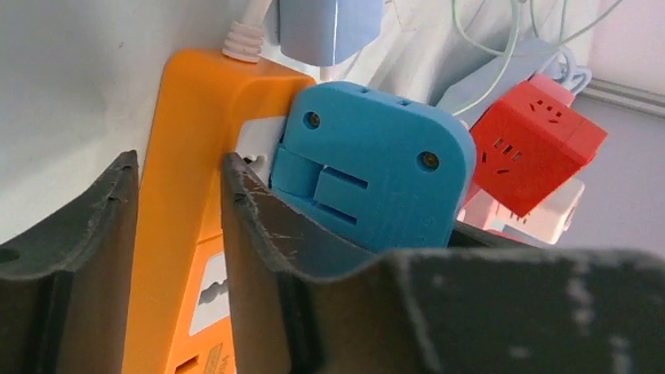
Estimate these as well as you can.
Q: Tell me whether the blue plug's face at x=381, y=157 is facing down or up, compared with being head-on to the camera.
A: down
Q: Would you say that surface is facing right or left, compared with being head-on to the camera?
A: left
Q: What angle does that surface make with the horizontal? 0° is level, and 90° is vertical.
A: 81 degrees
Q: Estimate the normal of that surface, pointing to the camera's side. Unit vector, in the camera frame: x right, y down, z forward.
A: [-0.36, 0.25, -0.90]
